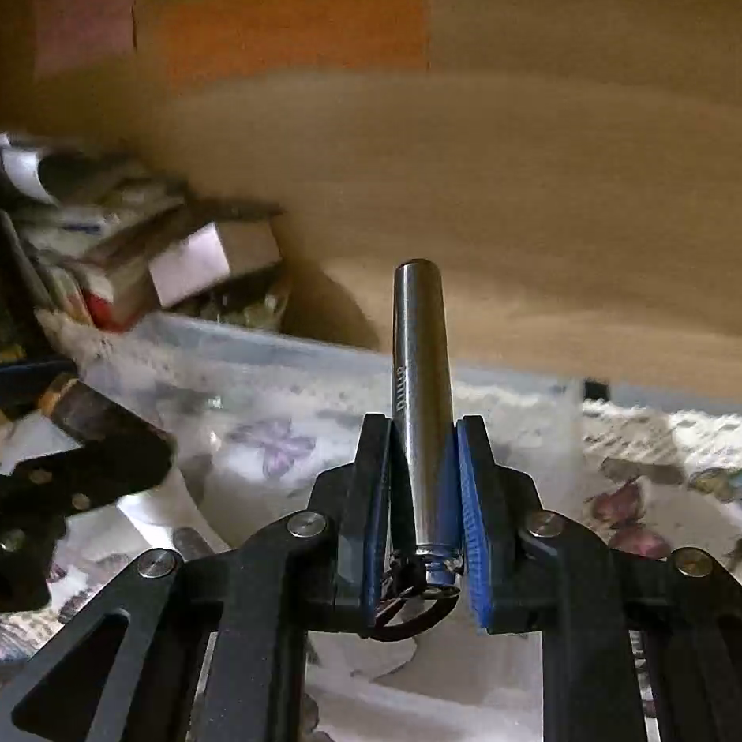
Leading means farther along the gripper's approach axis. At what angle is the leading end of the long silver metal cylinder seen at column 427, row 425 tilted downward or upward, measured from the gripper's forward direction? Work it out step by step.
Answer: Ends: upper column 416, row 259; lower column 439, row 590
Axis, lower to upper (right, down, forward): x=0.02, y=-0.77, z=0.63
Fingers: x=0.09, y=-0.37, z=0.93
Result: upward by 29 deg
